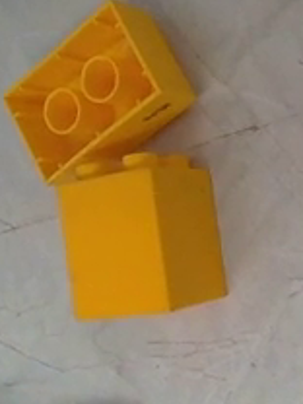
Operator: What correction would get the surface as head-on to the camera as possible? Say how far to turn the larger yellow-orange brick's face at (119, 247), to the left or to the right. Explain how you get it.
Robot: Normal (right, down, forward): [-0.56, 0.01, -0.83]
Result: Turn it to the right by 36°
